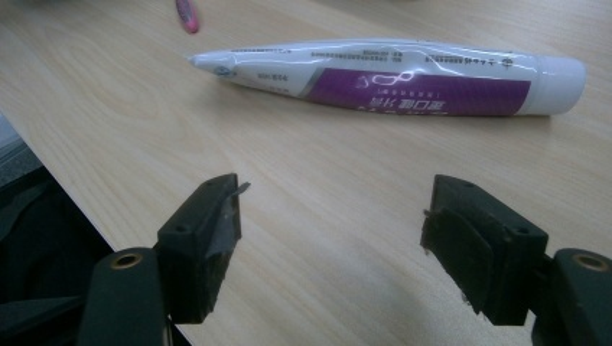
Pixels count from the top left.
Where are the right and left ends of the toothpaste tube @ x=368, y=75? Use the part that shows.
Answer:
x=582, y=91 and x=191, y=63
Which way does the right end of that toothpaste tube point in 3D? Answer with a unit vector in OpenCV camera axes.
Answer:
[0.98, 0.12, -0.15]
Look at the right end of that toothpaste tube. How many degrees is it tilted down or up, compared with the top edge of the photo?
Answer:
4 deg down
